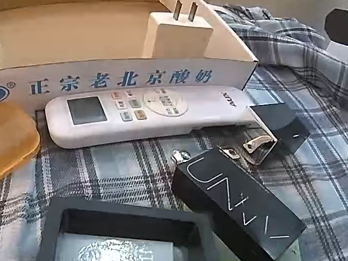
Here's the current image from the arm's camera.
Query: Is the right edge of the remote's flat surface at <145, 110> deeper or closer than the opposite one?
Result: Deeper.
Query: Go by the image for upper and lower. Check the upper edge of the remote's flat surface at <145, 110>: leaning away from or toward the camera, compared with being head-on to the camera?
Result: Away from the camera.
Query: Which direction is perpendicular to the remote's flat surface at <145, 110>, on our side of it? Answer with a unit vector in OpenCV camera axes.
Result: (0.25, -0.70, -0.67)
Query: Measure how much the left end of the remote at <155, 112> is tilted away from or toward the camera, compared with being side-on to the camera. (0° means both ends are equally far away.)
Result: 26 degrees toward the camera.
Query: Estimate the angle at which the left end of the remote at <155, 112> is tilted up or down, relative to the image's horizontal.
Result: 6 degrees down.
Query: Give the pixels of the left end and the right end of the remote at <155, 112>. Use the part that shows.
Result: <47, 128> and <263, 105>
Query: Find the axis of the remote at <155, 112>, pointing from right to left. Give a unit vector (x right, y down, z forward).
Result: (-0.89, 0.12, -0.44)
